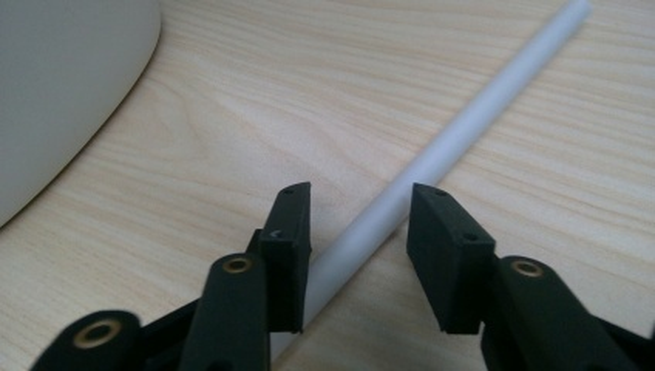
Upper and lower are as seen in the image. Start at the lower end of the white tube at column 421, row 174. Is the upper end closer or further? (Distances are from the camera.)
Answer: Further.
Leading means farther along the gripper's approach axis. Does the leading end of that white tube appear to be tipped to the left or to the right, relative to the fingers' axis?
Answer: Right.
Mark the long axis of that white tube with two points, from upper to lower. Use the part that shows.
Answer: column 585, row 1 and column 292, row 309
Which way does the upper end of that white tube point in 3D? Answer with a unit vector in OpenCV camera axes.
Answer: [0.69, -0.63, 0.35]
